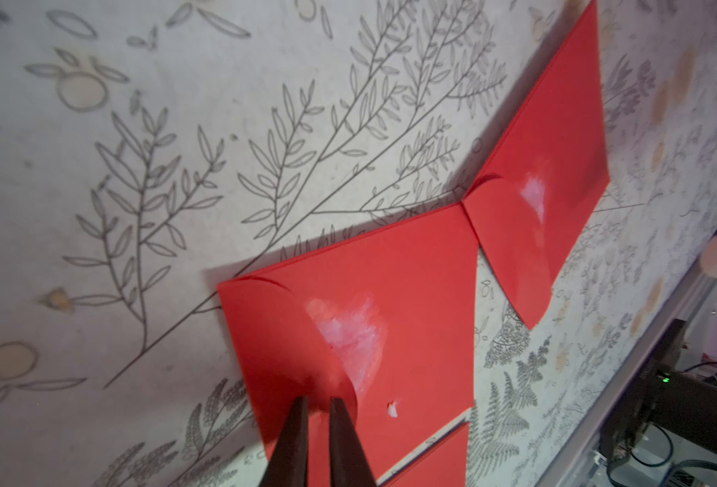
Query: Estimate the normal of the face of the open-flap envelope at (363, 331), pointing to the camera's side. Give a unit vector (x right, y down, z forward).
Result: (0.59, 0.17, -0.79)
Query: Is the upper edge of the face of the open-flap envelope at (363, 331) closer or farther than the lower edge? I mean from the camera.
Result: Closer
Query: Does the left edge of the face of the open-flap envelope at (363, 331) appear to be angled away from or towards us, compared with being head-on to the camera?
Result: Towards
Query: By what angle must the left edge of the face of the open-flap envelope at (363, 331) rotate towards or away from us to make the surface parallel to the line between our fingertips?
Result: Turn it away from us by 29 degrees
